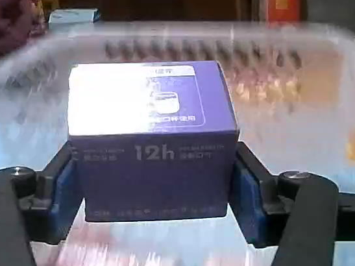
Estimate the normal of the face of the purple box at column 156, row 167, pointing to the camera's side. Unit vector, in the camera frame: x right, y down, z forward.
x=0.06, y=0.57, z=-0.82
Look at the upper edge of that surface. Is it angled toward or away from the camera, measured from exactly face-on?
toward
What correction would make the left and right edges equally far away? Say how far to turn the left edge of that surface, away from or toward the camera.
turn it 2 degrees away from the camera
